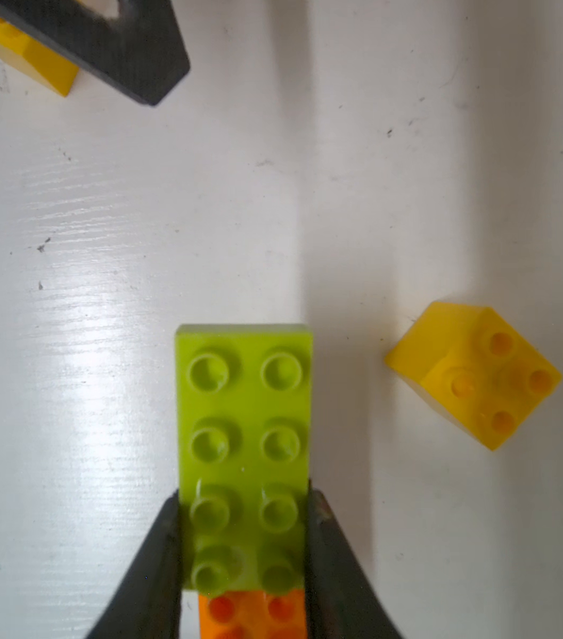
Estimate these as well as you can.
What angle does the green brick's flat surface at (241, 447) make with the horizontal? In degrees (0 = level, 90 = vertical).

3 degrees.

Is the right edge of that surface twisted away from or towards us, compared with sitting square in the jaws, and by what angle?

Away by 1 degree.

